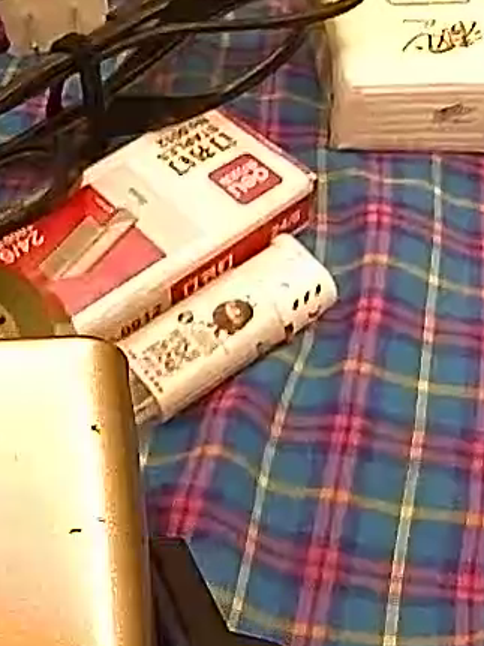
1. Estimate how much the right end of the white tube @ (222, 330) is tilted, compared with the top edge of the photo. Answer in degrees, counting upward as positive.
35
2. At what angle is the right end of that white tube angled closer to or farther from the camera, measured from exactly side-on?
22° farther from the camera.
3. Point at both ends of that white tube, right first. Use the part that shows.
(321, 261) and (122, 399)
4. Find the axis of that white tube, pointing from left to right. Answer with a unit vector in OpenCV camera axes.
(0.76, -0.52, 0.39)
